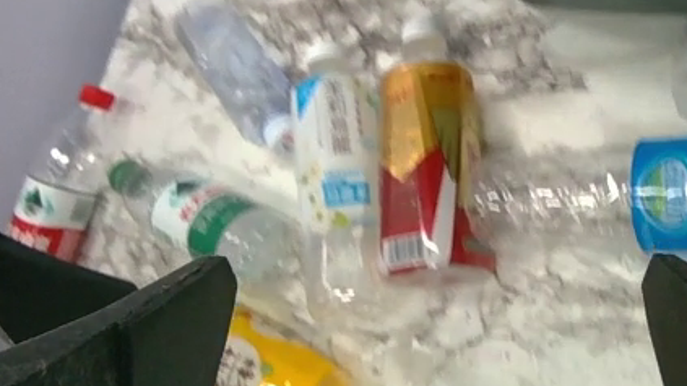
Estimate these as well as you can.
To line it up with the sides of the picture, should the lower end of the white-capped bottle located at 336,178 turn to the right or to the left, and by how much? Turn it left by 3°.
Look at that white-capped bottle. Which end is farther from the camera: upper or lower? Upper.
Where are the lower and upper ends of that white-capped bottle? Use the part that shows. 345,317 and 329,39
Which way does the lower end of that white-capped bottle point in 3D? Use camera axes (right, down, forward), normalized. [0.06, 0.93, -0.36]
